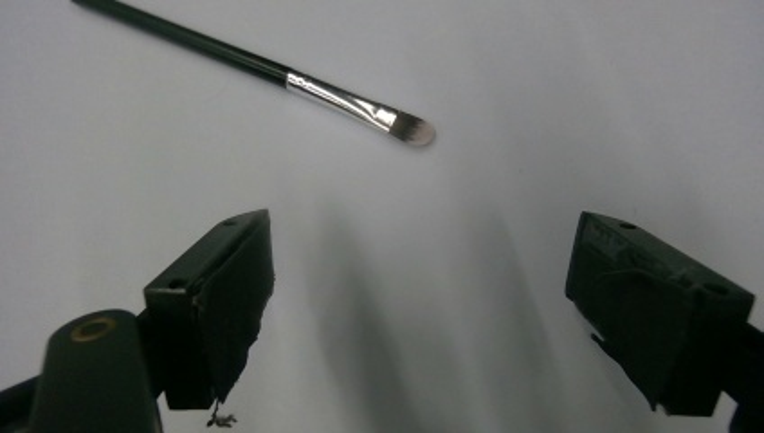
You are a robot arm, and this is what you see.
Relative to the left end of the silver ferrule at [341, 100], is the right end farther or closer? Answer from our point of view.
closer
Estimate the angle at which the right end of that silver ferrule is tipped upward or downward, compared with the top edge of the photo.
23° down
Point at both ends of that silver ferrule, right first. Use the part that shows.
[393, 123] and [286, 77]
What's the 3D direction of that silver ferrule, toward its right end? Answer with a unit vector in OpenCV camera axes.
x=0.90, y=0.41, z=-0.12
